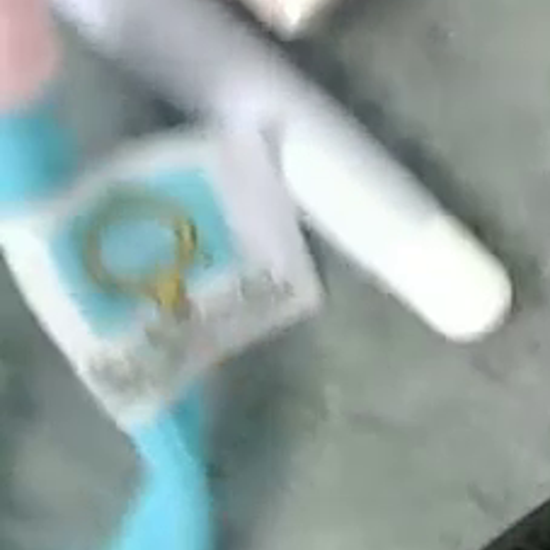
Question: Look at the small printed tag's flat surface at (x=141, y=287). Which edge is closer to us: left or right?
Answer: the left edge

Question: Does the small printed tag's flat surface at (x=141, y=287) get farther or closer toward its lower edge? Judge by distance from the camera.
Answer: farther

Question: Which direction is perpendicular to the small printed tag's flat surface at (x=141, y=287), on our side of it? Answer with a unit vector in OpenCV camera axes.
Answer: (0.46, 0.16, -0.87)

